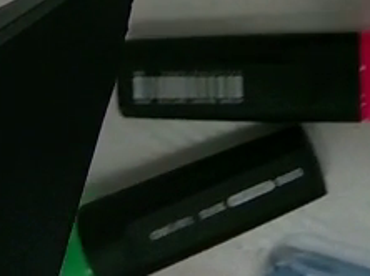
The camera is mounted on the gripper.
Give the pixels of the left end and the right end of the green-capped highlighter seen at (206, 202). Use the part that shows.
(81, 248) and (319, 160)
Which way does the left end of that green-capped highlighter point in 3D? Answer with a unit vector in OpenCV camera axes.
(-0.92, 0.29, 0.26)
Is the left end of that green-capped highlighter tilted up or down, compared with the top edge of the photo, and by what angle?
20° down.
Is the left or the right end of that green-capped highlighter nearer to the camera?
Right.
